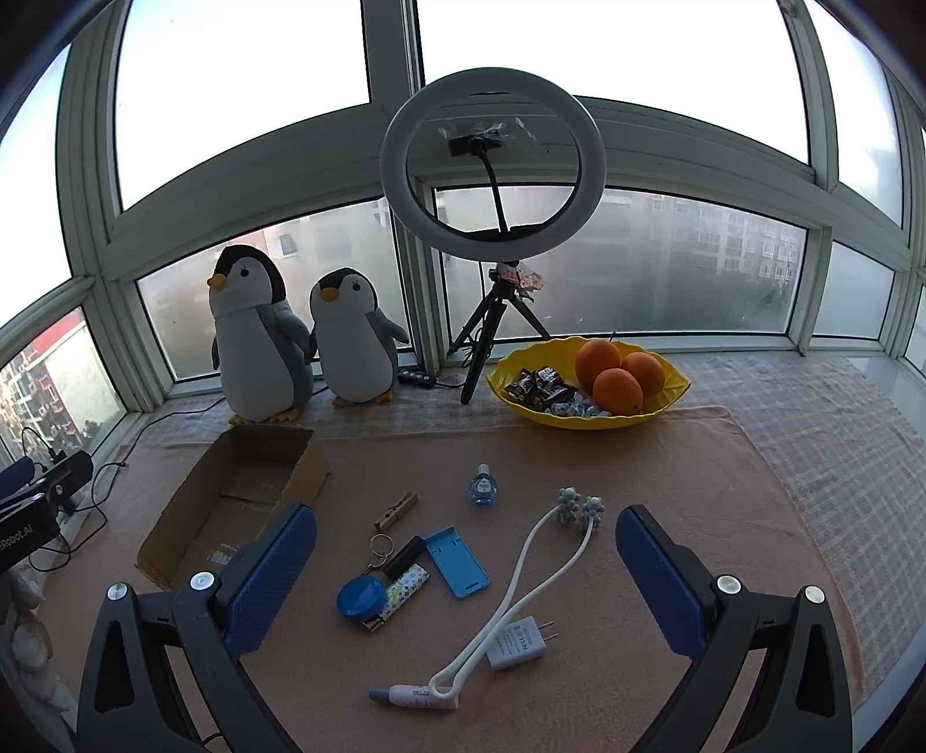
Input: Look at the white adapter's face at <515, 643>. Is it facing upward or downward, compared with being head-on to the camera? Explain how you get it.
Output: Normal (right, down, forward): x=-0.08, y=-0.84, z=-0.53
Result: Up
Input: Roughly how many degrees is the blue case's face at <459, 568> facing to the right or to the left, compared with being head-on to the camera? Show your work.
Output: Normal (right, down, forward): x=-0.08, y=-0.85, z=-0.53
Result: Left by 6 degrees
